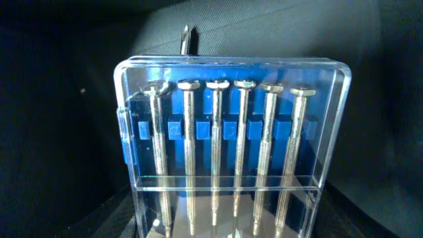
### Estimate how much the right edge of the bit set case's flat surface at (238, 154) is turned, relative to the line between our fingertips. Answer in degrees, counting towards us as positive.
-2

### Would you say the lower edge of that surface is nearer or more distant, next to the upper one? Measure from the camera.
More distant.

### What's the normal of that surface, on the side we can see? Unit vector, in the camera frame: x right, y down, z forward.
[0.03, 0.28, -0.96]

